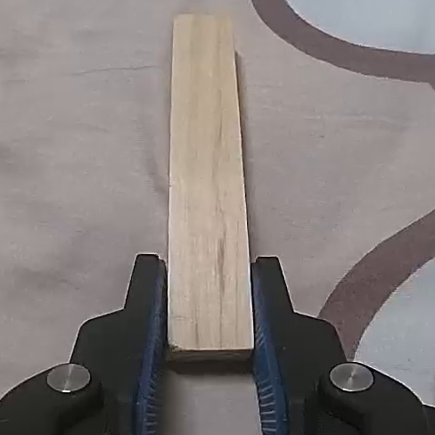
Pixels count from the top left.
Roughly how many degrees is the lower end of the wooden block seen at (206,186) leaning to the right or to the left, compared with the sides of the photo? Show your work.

Ends: lower (209,357); upper (203,14)
Result: Right by 1°.

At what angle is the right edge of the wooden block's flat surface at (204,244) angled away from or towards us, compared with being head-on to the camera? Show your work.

Normal (right, down, forward): (-0.05, -0.49, -0.87)
Result: Towards by 4°.

